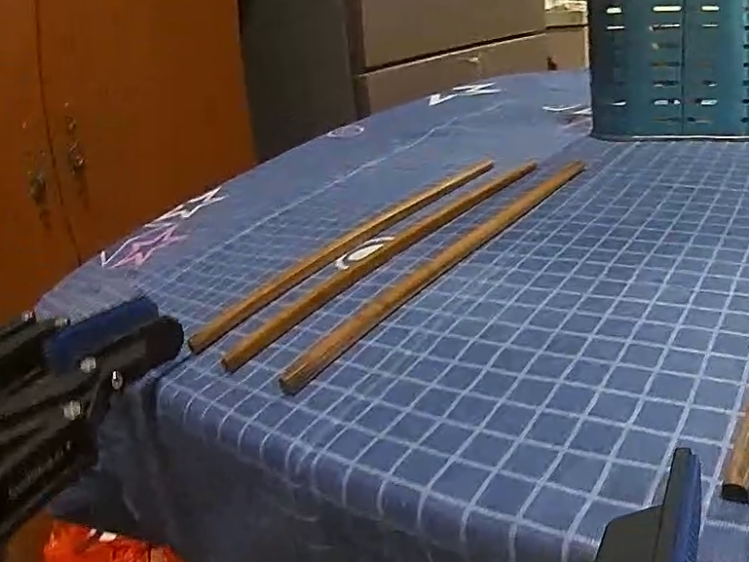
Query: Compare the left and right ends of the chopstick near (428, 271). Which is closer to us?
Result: The left end
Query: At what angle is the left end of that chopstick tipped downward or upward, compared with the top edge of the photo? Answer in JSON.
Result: {"direction": "down", "degrees": 37}
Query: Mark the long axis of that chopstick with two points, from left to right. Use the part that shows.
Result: (282, 389) and (585, 165)
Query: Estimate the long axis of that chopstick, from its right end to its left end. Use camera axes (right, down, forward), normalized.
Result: [-0.66, 0.44, -0.61]
